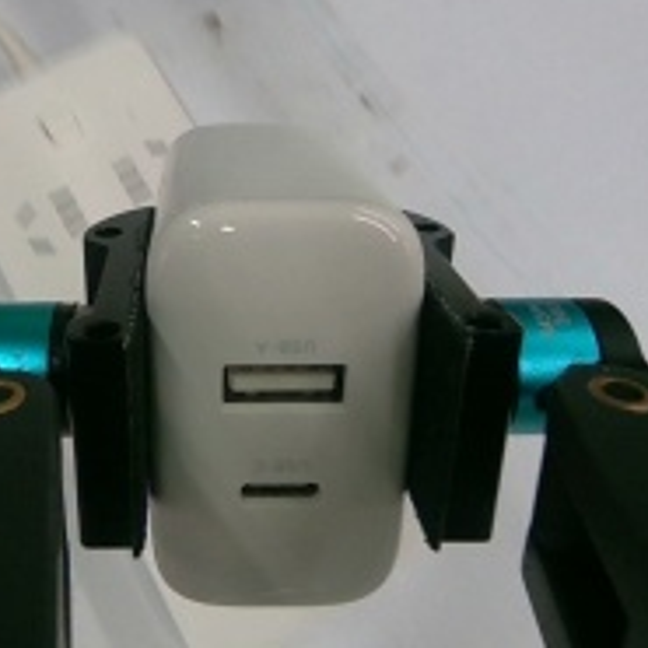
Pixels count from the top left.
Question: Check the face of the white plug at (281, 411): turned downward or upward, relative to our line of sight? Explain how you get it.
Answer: Normal (right, down, forward): (0.16, 0.37, -0.91)
Result: down

